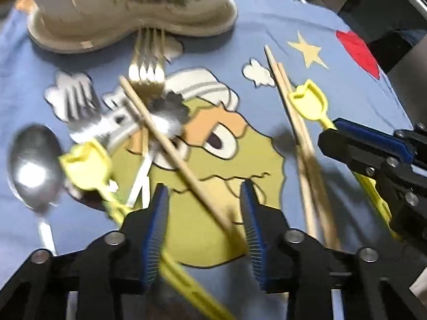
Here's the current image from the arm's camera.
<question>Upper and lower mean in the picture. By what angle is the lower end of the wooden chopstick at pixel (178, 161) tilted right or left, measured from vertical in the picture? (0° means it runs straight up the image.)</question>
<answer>right by 36 degrees</answer>
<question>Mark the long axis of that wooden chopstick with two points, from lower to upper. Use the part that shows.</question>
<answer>(240, 242) and (119, 77)</answer>
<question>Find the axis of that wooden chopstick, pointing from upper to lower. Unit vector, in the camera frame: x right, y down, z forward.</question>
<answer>[0.59, 0.80, 0.06]</answer>
